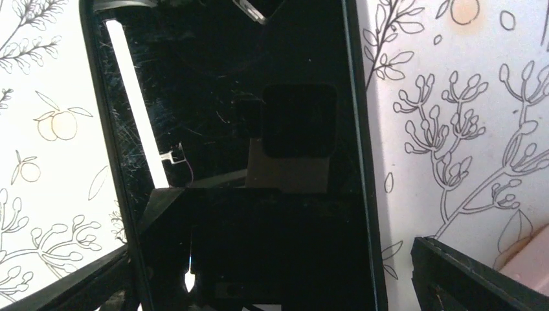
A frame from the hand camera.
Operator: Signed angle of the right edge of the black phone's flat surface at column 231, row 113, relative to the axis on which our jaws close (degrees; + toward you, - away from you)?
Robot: -2
